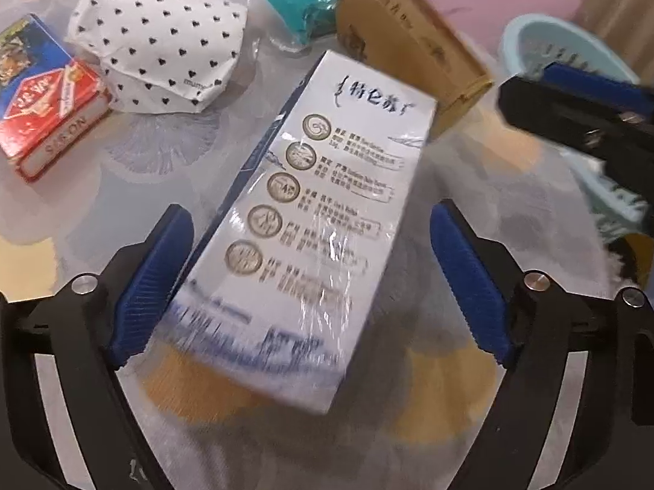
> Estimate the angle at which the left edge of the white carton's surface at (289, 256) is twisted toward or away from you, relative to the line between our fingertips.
toward by 10°
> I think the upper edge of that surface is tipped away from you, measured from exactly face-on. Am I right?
yes
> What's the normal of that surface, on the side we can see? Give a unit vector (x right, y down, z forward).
x=0.22, y=-0.33, z=-0.92
